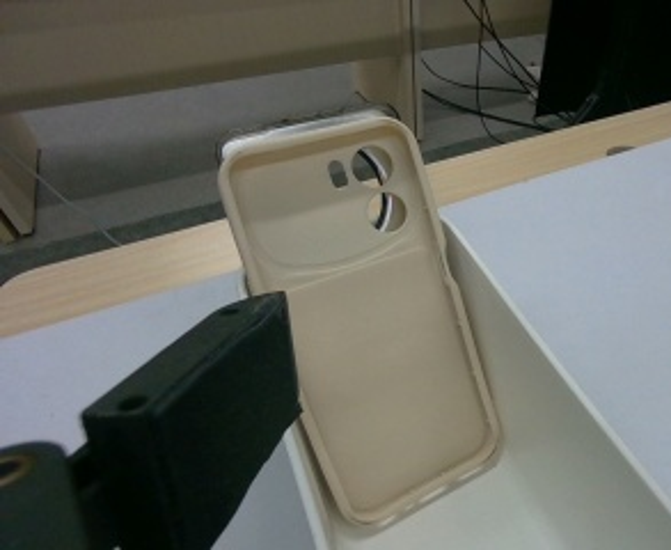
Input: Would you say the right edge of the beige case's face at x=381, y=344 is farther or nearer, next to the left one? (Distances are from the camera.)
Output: Farther.
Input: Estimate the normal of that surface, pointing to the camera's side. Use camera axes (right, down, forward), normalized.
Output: x=0.12, y=0.06, z=-0.99
